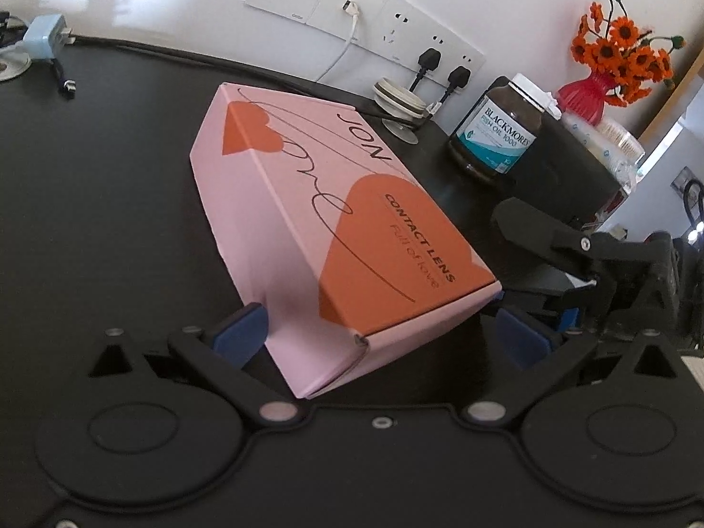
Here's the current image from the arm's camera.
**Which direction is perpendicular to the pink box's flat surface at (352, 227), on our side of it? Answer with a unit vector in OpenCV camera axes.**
(0.45, -0.60, -0.66)

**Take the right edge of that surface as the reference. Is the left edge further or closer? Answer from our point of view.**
closer

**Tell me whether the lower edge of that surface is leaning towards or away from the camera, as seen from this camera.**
towards the camera

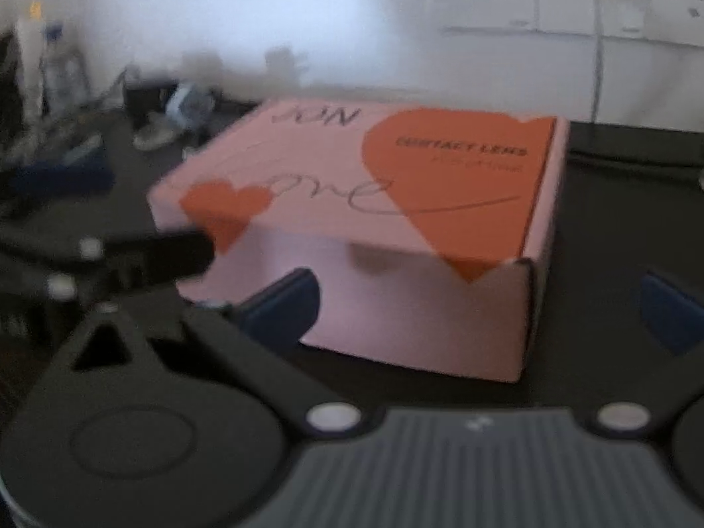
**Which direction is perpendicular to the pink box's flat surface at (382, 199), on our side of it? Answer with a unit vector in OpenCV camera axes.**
(-0.16, -0.75, -0.64)

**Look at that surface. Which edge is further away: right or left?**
the left edge

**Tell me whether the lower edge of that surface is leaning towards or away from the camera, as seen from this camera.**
towards the camera

